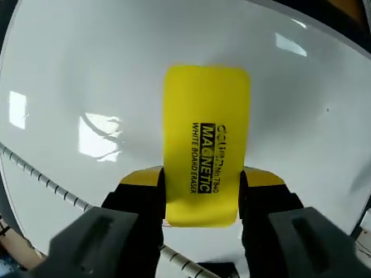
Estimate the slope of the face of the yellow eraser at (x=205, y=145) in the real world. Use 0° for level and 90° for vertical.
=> 4 degrees.
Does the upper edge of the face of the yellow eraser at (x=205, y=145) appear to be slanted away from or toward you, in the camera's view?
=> Toward.
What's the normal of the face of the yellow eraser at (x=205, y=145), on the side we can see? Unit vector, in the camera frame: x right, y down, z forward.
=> x=-0.04, y=0.22, z=-0.97
